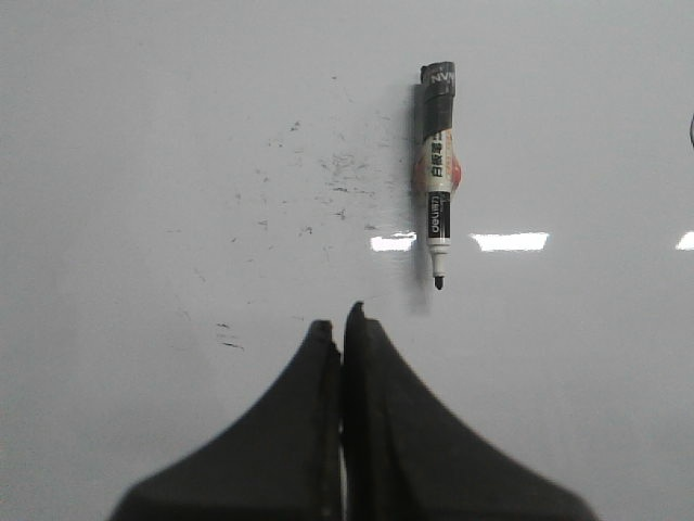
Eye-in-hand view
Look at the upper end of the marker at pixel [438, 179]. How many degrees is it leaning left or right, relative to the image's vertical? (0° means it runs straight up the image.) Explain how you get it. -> Ends: upper [437, 63]; lower [440, 289]
Result: left by 1°
